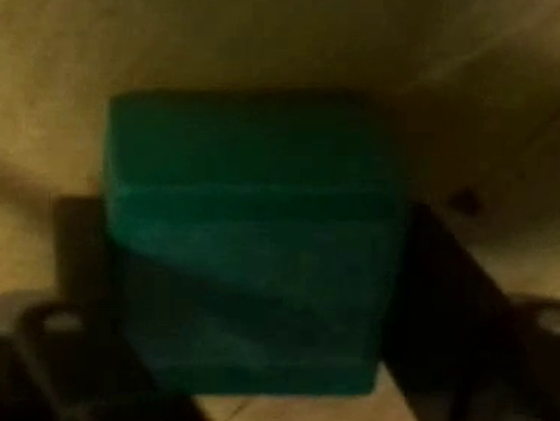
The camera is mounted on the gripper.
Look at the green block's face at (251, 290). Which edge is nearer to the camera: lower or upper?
The upper edge
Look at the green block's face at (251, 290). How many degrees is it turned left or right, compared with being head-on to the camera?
Right by 6°
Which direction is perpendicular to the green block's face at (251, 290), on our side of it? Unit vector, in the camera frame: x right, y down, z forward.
x=0.11, y=0.53, z=-0.84
